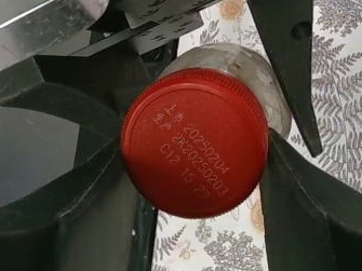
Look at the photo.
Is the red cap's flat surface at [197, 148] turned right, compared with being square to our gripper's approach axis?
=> No
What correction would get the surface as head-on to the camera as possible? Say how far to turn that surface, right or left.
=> Turn it 8 degrees right
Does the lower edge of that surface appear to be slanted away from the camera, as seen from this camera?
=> Yes
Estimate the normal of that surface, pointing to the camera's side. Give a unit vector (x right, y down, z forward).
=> (-0.17, 0.29, -0.94)
